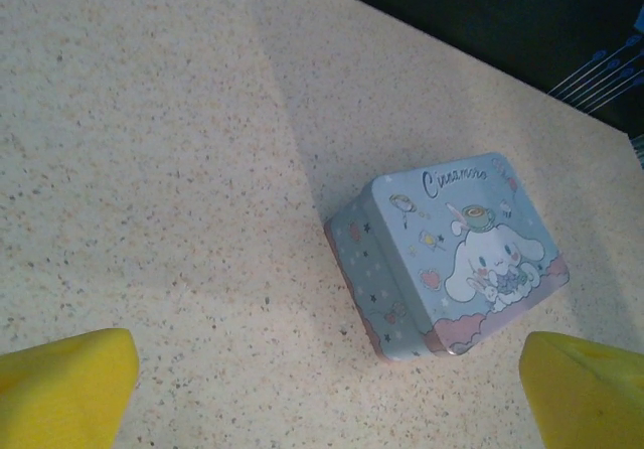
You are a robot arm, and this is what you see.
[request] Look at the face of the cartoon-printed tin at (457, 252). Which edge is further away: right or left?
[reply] the right edge
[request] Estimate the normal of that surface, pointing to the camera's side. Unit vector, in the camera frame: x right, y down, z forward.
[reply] x=0.45, y=-0.37, z=-0.81
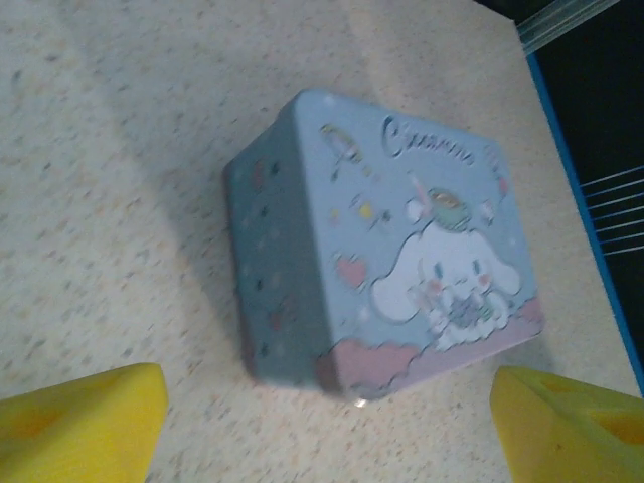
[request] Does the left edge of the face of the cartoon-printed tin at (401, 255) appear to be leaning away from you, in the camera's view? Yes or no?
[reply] no
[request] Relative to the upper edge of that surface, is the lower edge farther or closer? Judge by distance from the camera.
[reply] closer
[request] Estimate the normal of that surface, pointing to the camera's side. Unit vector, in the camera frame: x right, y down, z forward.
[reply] x=0.61, y=-0.23, z=-0.76
